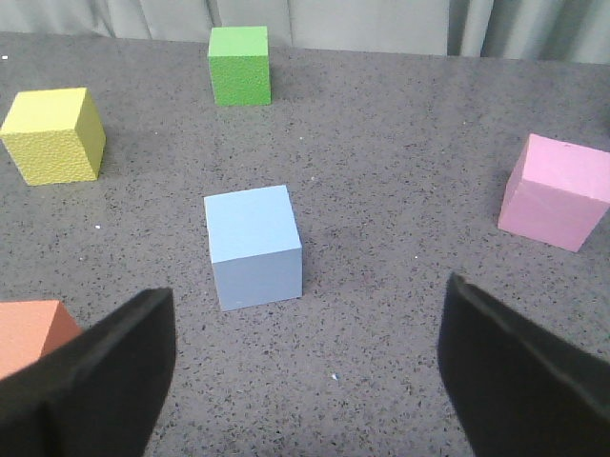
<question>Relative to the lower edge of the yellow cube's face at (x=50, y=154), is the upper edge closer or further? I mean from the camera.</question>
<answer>Closer.</answer>
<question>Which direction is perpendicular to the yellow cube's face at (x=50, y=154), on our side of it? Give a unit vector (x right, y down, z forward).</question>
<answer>[0.18, 0.76, -0.62]</answer>
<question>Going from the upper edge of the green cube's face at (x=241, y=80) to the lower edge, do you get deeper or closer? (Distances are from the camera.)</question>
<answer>Deeper.</answer>
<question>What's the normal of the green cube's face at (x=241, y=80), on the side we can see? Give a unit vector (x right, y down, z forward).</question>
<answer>[0.07, 0.79, -0.62]</answer>
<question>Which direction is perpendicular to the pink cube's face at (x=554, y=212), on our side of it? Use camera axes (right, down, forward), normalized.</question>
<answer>[-0.42, 0.70, -0.58]</answer>
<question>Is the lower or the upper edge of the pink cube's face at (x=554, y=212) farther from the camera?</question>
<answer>The lower edge.</answer>
